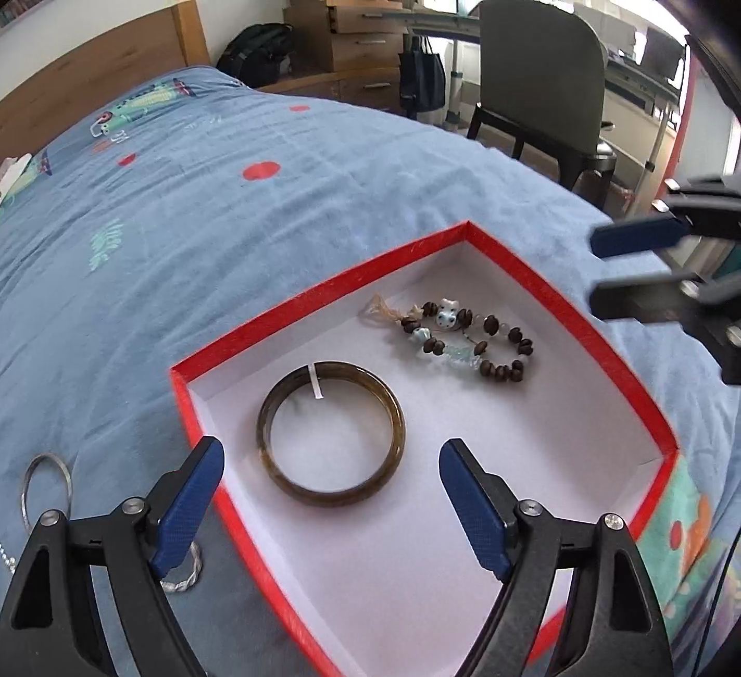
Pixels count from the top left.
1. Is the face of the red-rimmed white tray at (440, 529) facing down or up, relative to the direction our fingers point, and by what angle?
44° up
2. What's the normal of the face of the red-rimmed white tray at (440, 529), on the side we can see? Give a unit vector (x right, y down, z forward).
[0.04, -0.52, -0.85]
